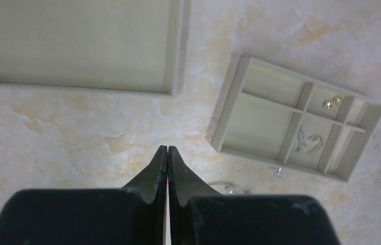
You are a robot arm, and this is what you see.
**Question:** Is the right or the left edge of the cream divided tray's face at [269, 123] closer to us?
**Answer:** the left edge

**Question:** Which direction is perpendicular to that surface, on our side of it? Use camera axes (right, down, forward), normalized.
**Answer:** x=0.21, y=0.22, z=-0.95

